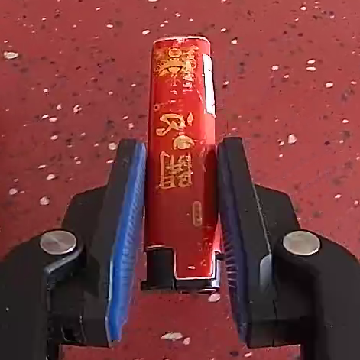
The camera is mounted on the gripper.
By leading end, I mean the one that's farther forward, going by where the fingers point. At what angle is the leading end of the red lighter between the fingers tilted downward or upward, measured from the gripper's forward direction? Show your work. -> Ends: upper x=179, y=36; lower x=182, y=291
Axis, lower to upper (right, down, forward): (-0.01, -0.91, 0.41)
Fingers: (0.00, -0.54, 0.84)
Result: 33° up
